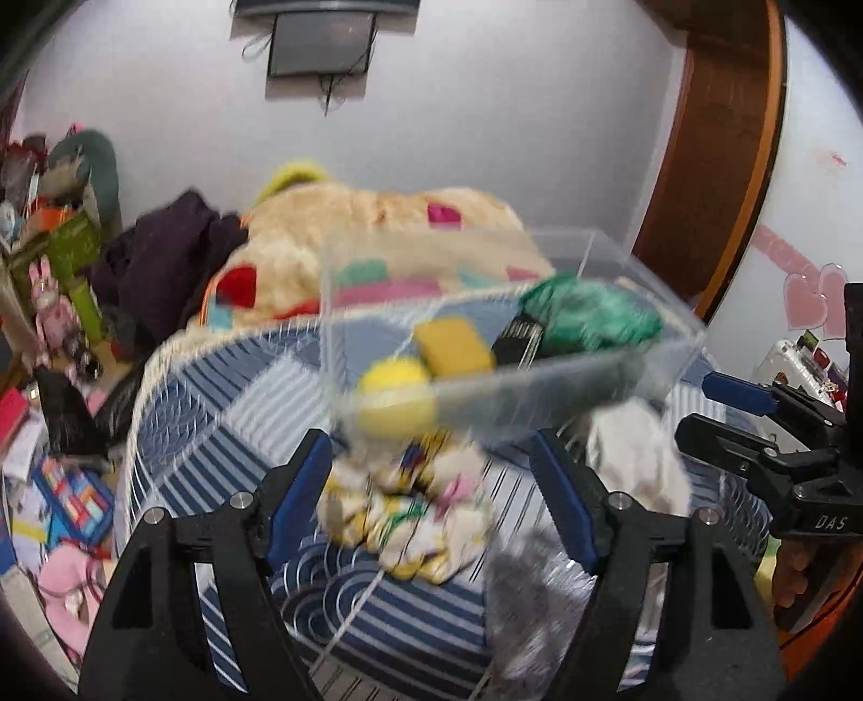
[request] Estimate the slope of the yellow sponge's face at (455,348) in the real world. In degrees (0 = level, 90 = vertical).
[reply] 7 degrees.
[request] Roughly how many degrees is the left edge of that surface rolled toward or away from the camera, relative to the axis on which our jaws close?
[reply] 2 degrees away from the camera.
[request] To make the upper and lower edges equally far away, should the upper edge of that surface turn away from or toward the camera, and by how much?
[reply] Turn it 51 degrees toward the camera.
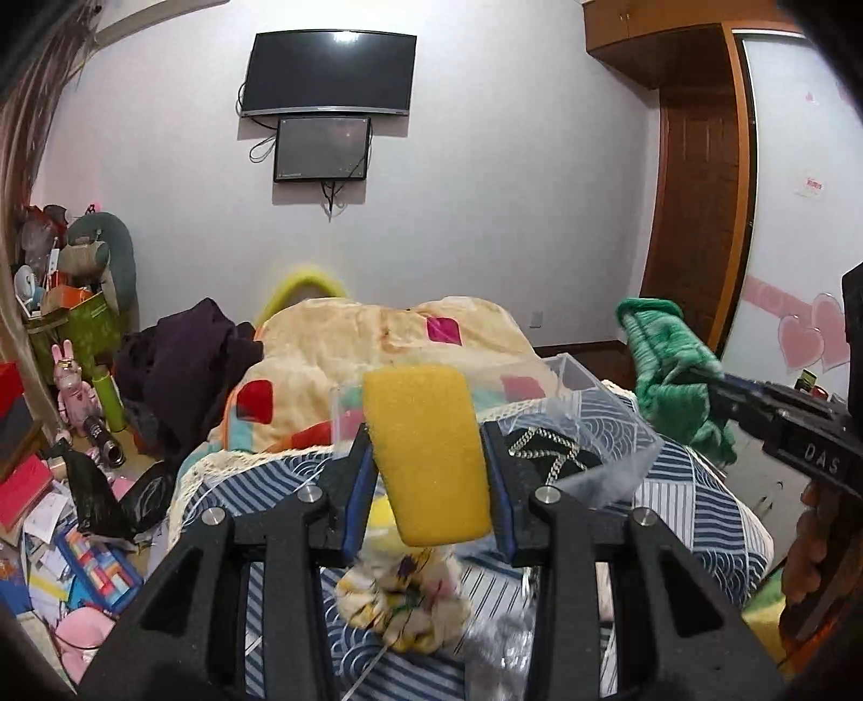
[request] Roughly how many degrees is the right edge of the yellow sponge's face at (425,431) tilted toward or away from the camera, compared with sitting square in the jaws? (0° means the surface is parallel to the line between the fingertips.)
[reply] 5 degrees away from the camera.
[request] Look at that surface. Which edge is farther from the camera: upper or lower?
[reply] The upper edge.
